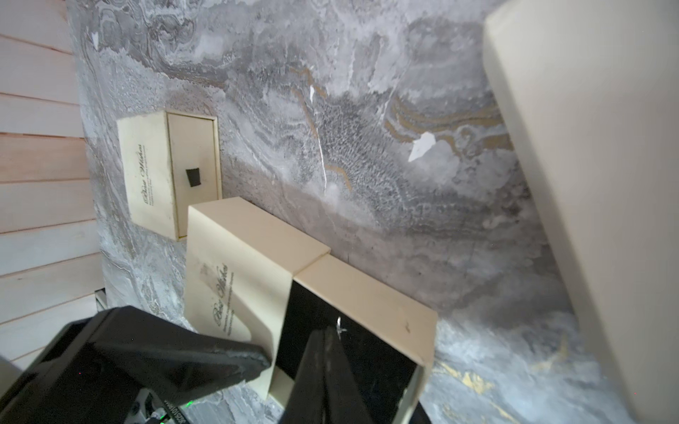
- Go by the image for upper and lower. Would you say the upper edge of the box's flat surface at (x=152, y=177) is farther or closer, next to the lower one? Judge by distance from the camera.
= Closer.
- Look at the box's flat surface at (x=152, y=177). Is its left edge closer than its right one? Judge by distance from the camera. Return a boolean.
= False
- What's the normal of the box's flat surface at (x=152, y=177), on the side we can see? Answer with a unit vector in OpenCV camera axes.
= [-0.50, 0.16, -0.85]
